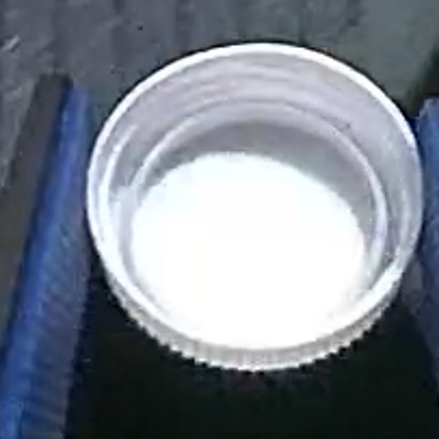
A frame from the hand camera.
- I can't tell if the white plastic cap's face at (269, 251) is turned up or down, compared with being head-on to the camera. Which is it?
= up
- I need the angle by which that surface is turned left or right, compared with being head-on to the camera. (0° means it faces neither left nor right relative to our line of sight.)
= 5 degrees right
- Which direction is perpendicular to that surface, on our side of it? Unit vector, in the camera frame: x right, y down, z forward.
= x=0.05, y=-0.36, z=-0.93
